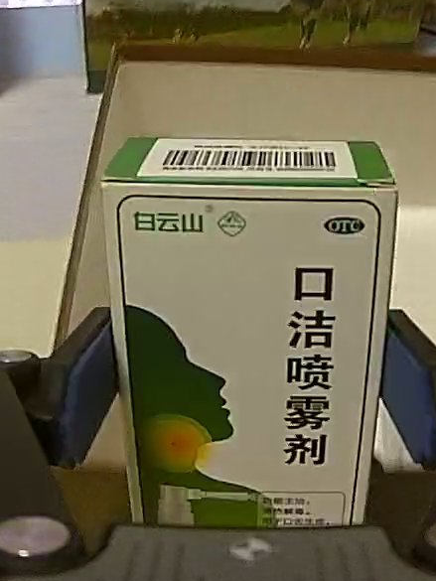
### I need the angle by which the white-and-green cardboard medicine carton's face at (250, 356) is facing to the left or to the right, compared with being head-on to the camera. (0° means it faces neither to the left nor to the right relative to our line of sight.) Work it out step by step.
Normal (right, down, forward): (-0.09, 0.38, -0.92)
Result: Left by 3 deg.

